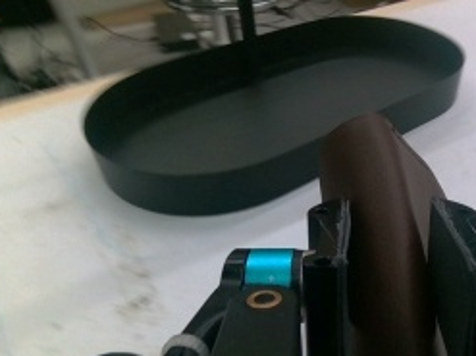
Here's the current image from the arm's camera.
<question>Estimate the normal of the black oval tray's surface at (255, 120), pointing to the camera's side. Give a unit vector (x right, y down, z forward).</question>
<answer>x=-0.13, y=-0.78, z=-0.62</answer>
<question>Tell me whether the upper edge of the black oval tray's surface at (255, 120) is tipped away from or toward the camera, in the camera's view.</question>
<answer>away</answer>
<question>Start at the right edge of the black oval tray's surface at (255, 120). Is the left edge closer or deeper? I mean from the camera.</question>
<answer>deeper</answer>
